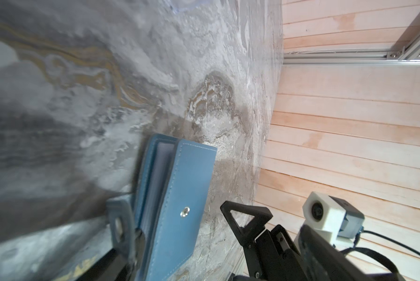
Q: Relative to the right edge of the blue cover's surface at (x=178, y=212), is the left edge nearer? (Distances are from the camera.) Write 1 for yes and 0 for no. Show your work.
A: Normal (right, down, forward): [0.87, 0.19, -0.45]
Result: 1
